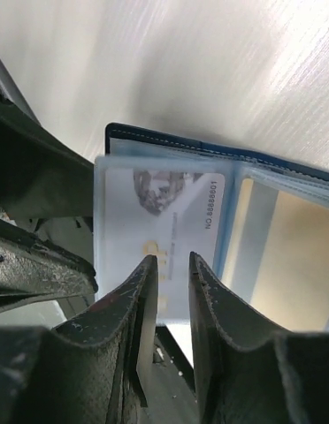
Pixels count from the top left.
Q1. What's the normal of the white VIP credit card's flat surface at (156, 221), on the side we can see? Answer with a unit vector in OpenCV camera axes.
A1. x=0.07, y=0.40, z=-0.91

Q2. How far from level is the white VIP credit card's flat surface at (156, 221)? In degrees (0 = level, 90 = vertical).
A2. 50°

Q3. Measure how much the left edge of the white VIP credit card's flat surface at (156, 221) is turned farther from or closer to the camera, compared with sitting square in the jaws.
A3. Closer to the camera by 6°

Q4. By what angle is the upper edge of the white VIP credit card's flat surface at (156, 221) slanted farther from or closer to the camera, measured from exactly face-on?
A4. Closer to the camera by 25°

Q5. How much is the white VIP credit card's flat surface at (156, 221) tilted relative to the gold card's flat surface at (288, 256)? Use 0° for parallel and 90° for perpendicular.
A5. 52°

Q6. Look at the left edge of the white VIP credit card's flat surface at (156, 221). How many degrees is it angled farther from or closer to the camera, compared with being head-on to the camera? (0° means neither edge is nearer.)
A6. Closer to the camera by 3°

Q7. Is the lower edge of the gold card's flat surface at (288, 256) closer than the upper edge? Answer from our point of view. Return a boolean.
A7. False

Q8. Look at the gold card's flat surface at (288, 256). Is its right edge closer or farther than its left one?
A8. Closer

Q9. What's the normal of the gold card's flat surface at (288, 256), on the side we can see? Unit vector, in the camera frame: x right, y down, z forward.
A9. x=-0.74, y=0.23, z=-0.64

